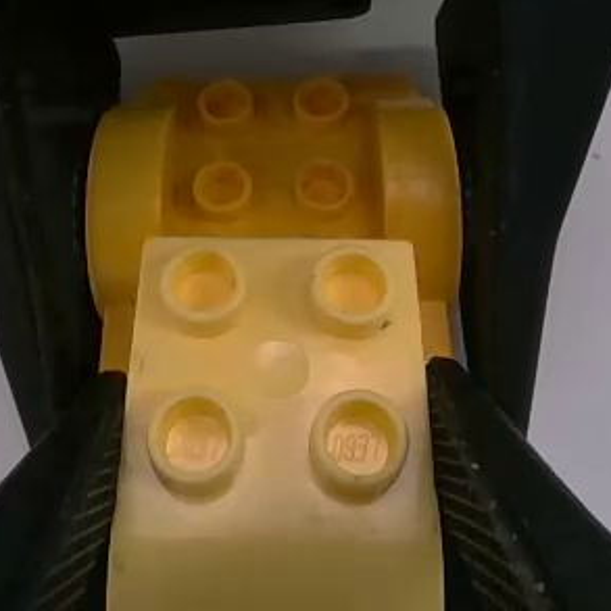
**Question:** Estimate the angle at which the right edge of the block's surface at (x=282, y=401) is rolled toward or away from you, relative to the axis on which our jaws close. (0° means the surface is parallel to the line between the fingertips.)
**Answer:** toward me by 2 degrees

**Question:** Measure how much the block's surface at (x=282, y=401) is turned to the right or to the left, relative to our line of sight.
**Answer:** to the left by 2 degrees

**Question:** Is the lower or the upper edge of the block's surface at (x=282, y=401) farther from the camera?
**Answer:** the upper edge

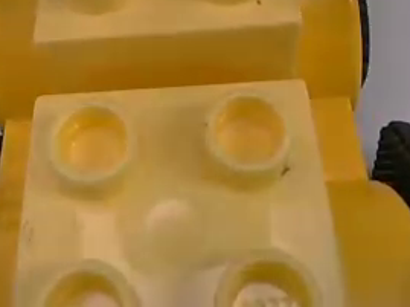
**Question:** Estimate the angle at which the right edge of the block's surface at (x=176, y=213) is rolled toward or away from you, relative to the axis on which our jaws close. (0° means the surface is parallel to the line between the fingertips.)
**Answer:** 0 degrees

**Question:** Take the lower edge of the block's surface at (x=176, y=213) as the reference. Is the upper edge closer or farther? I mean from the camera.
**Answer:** farther

